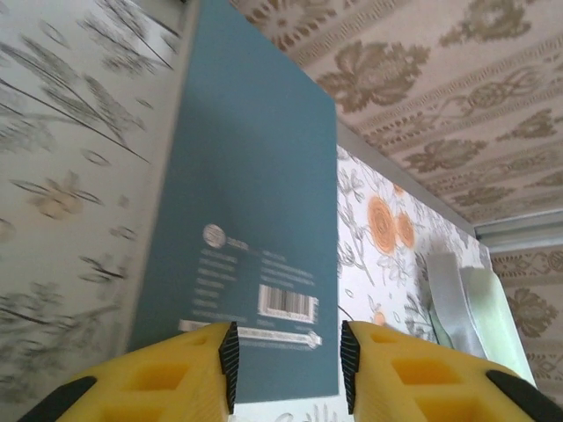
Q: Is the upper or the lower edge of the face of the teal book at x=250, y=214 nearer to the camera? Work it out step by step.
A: Normal (right, down, forward): x=0.71, y=-0.22, z=-0.67
Result: the lower edge
